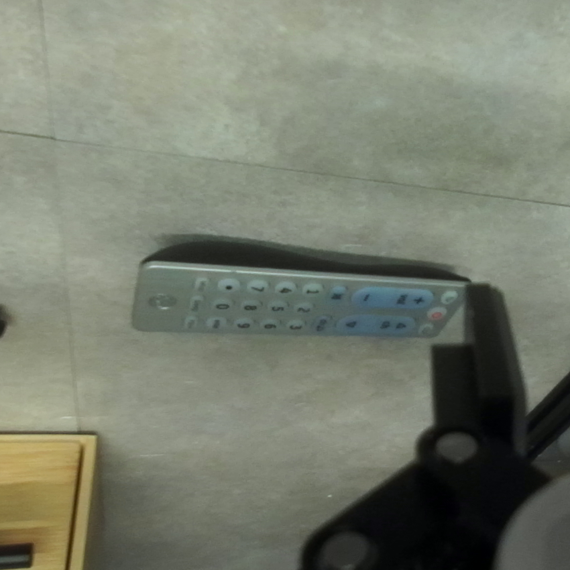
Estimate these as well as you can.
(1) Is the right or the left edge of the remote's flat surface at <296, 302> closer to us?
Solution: The left edge.
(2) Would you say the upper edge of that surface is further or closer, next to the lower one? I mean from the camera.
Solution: Closer.
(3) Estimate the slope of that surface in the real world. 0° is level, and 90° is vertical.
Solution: 5°.
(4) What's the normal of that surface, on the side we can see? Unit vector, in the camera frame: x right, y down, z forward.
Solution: x=0.12, y=0.78, z=-0.62
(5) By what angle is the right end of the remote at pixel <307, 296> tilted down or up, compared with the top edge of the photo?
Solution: 5° down.
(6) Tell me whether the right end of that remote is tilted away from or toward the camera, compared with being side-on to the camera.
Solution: Away from the camera.
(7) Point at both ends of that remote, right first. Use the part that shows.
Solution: <466, 309> and <134, 282>
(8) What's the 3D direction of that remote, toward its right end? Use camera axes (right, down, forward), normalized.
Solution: x=0.96, y=0.08, z=0.27
